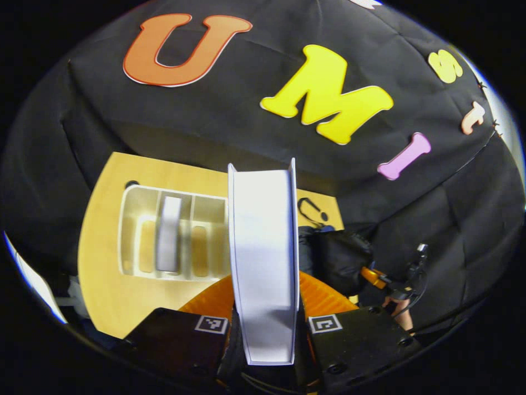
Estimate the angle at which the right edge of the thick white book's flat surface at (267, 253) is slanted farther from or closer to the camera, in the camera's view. 0 degrees
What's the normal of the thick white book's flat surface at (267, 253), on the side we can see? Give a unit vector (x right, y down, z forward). x=-0.03, y=-0.19, z=-0.98
